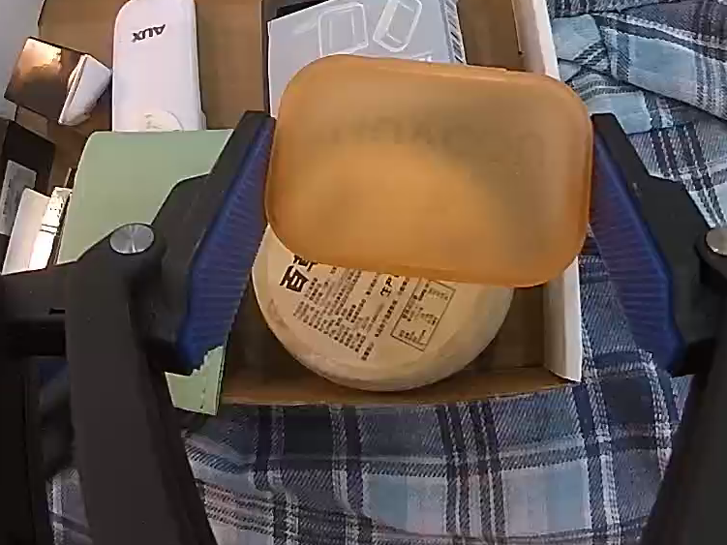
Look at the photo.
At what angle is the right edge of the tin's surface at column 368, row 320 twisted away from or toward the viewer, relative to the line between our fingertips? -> toward by 8°
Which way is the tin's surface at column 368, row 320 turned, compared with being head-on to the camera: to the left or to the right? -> left
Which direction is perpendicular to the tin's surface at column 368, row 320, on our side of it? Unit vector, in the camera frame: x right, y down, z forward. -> [-0.22, -0.08, -0.97]
